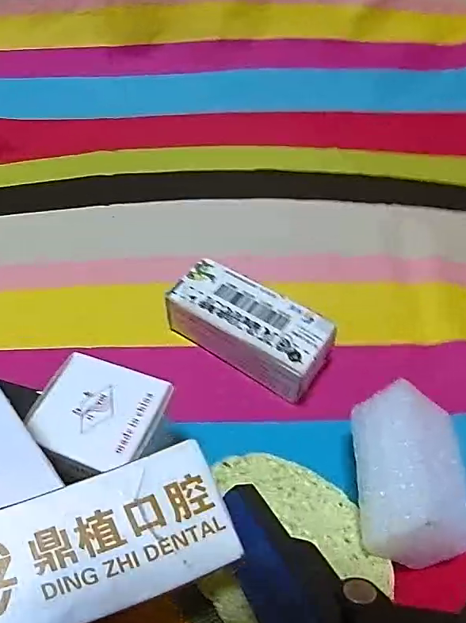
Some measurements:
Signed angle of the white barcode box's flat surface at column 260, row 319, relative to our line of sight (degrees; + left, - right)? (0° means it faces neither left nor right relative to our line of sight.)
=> -6
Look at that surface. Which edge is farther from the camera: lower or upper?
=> upper
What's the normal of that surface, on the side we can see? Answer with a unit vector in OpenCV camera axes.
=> (0.03, -0.64, -0.76)
